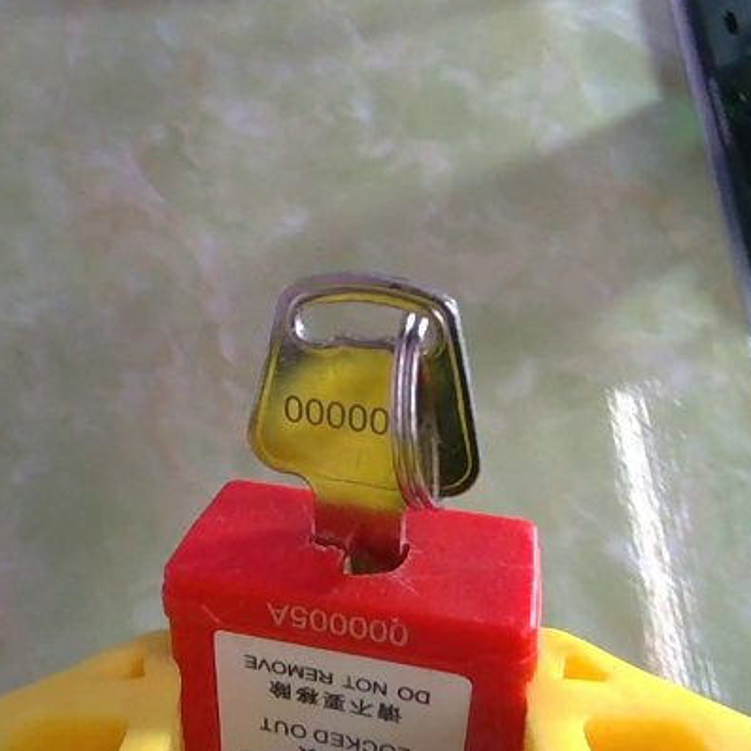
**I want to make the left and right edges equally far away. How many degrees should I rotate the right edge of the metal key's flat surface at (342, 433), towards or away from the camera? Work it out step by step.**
Normal (right, down, forward): (-0.27, 0.08, -0.96)
Result: Turn it away from the camera by 19°.

